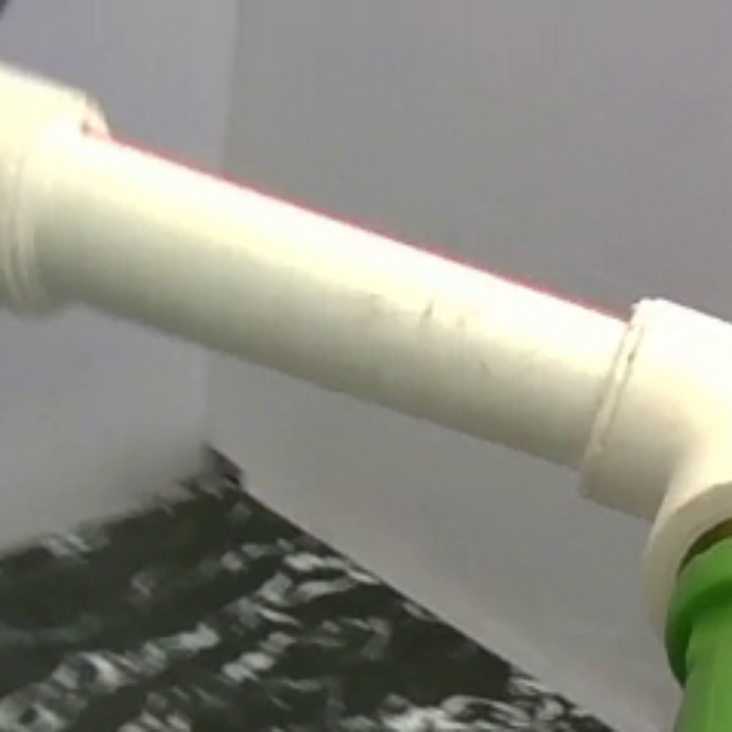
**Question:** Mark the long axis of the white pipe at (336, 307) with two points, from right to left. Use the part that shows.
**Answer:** (601, 400) and (28, 198)

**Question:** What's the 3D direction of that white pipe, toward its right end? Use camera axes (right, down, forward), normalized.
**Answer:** x=0.92, y=0.29, z=-0.26

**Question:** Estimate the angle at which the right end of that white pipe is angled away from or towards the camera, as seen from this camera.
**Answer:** 17 deg towards the camera.

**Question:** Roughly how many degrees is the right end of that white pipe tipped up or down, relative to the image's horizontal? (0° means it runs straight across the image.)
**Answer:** 19 deg down.

